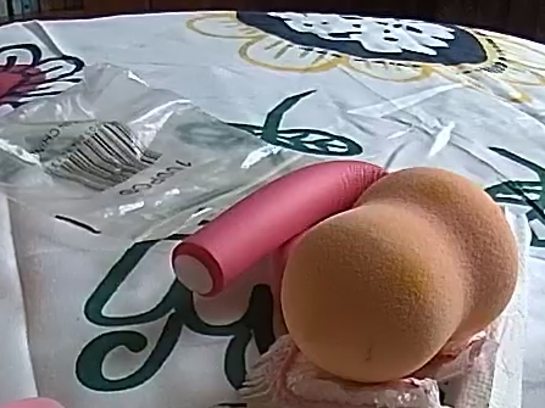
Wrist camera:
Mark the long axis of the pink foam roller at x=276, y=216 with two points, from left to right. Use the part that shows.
x=176, y=277 and x=377, y=158
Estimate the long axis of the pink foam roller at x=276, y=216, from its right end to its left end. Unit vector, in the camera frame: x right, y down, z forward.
[-0.60, 0.36, -0.71]
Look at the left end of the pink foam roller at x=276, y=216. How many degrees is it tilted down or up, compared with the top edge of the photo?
down by 31°
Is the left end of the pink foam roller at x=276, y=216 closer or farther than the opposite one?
closer
